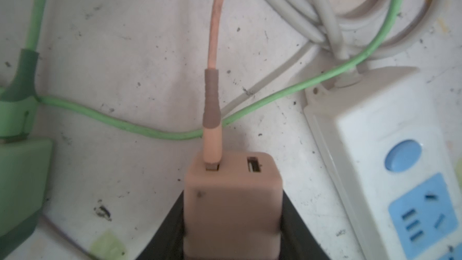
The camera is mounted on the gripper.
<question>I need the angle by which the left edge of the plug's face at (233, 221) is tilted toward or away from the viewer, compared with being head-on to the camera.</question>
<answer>toward by 1 degree</answer>
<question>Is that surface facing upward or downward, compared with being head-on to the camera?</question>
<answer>down</answer>
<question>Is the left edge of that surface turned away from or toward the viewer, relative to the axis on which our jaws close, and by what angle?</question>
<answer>0 degrees</answer>
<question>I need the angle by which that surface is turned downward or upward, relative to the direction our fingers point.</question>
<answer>up by 22 degrees</answer>
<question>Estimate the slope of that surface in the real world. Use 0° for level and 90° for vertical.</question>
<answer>6 degrees</answer>
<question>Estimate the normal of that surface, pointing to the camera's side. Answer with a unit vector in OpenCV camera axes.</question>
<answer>(0.01, 0.24, -0.97)</answer>
